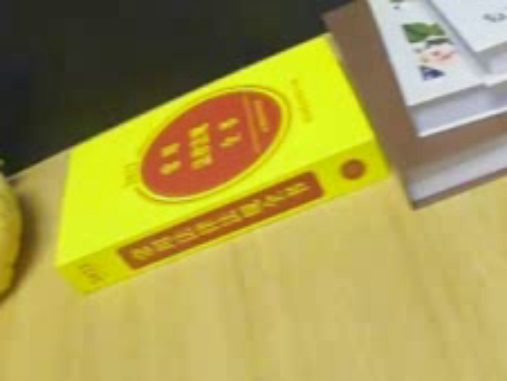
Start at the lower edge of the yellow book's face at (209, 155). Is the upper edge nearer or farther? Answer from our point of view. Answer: farther
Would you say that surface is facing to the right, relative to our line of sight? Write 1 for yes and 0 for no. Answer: 0
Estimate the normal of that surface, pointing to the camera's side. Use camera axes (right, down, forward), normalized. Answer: [-0.41, -0.69, -0.60]
